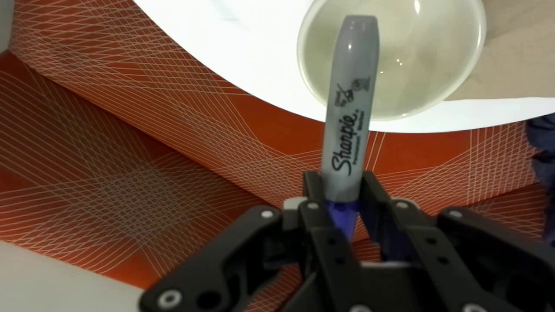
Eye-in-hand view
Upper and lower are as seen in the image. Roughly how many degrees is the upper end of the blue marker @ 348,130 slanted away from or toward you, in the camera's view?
16° toward
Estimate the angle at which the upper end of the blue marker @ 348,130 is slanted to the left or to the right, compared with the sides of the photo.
6° right
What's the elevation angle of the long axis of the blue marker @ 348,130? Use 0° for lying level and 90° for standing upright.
26°
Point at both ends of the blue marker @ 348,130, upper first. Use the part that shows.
360,15 and 338,237
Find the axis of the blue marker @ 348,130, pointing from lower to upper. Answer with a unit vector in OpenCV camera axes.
x=0.02, y=-0.94, z=-0.33
